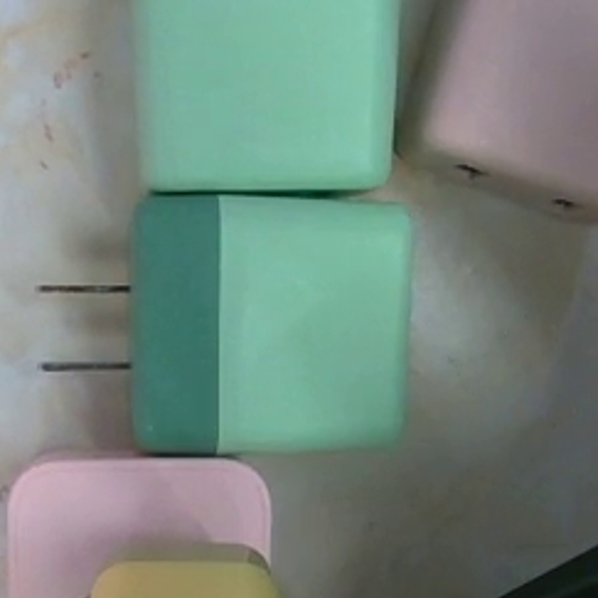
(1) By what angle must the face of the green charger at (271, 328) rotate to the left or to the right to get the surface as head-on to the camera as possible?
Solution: Turn it left by 11 degrees
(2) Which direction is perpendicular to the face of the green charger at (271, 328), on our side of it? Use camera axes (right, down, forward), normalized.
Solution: x=0.21, y=-0.01, z=-0.98
